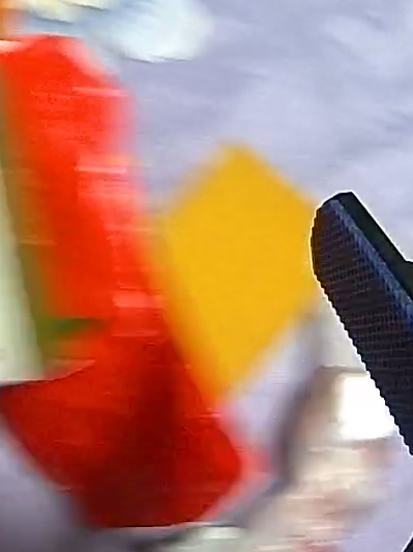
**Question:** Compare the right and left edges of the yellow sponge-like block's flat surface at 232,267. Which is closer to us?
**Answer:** Left

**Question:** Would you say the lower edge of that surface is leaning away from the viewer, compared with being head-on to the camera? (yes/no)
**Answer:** No

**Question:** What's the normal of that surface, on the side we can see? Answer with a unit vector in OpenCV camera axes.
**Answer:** (0.23, -0.26, -0.94)

